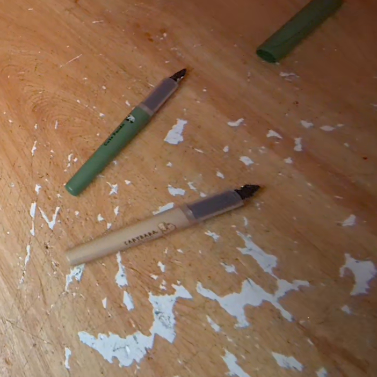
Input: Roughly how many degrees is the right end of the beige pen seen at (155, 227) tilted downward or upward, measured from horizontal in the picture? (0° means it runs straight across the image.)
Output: 20 degrees up.
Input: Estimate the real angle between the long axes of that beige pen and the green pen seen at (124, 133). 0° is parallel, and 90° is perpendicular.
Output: 22 degrees.
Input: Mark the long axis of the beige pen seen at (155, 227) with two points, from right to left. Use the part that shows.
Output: (260, 187) and (66, 260)
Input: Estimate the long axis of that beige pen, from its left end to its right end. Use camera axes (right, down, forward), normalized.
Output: x=0.87, y=-0.48, z=0.15
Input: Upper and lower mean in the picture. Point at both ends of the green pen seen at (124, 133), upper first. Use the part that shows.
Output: (184, 68) and (69, 192)
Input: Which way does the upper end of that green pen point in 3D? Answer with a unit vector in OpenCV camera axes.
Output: x=0.62, y=-0.75, z=0.23
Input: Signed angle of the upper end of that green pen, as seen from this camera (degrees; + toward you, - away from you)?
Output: -14
